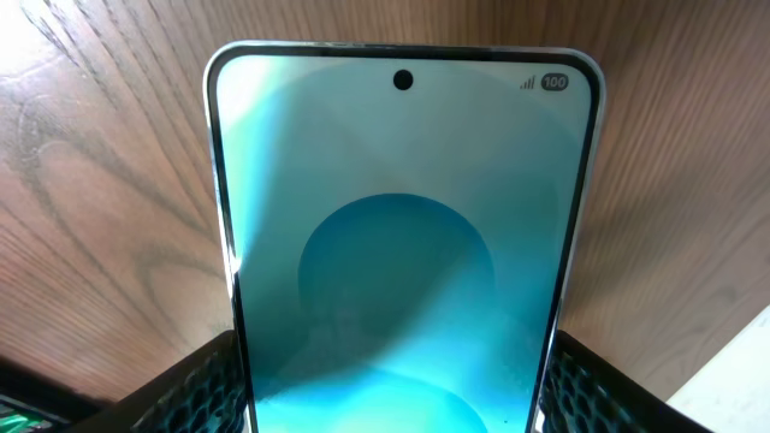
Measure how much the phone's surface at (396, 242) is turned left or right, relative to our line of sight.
left by 2 degrees
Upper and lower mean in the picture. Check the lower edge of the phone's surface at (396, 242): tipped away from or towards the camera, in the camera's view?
away from the camera
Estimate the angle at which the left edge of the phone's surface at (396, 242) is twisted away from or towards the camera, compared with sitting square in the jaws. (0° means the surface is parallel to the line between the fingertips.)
away from the camera by 3 degrees
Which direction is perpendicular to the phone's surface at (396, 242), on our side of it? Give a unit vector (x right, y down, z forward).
[-0.06, 0.32, -0.94]
